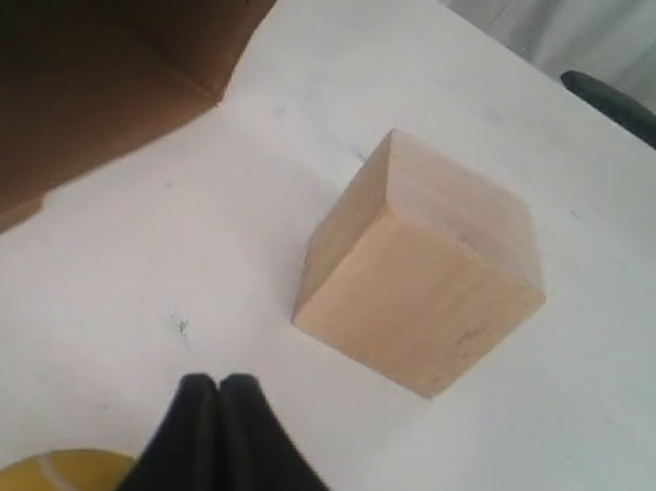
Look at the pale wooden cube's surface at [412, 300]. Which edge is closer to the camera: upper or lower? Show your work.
Normal (right, down, forward): [-0.13, 0.55, -0.82]
Result: The upper edge
